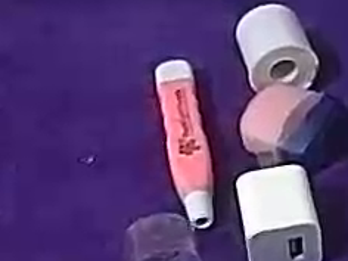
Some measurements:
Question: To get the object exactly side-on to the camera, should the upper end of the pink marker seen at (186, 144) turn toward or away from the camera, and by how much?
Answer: Turn it toward the camera by 43°.

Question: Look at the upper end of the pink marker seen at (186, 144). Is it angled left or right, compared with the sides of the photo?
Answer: Left.

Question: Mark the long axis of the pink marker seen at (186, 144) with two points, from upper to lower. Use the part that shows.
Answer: (171, 60) and (202, 228)

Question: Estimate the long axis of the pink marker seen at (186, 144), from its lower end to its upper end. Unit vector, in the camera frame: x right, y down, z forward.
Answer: x=-0.13, y=-0.71, z=0.69

